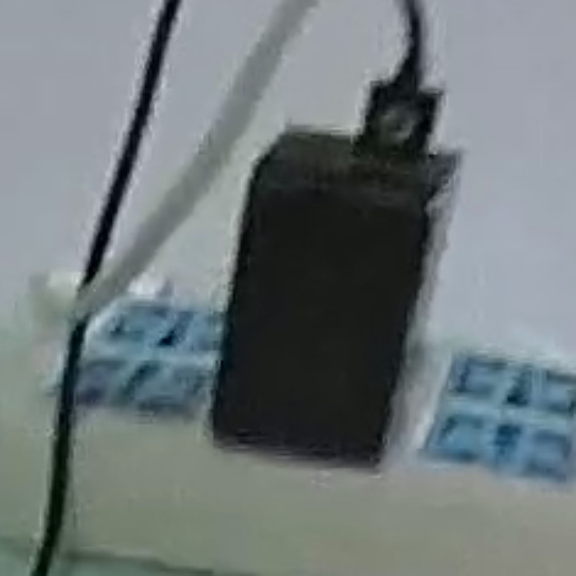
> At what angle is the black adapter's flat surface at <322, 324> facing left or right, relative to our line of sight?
6 deg left.
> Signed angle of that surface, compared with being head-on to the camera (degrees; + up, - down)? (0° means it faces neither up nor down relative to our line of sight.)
-23
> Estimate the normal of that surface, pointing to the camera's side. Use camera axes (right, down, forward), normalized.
x=-0.10, y=0.38, z=-0.92
